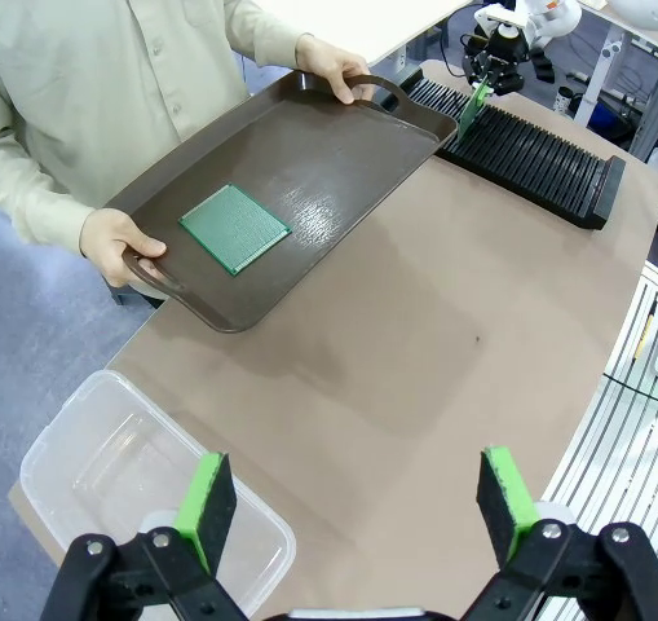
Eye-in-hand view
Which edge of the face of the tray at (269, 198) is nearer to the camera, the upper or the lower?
The lower edge
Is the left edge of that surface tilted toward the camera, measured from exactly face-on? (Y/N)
N
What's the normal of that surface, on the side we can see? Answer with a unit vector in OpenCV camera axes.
x=-0.12, y=-0.50, z=-0.86
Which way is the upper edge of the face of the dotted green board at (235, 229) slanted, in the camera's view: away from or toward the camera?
Away from the camera
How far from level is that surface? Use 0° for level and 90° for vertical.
4°
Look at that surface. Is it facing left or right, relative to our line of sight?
Left
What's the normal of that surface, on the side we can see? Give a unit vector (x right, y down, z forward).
x=-0.10, y=-0.50, z=-0.86
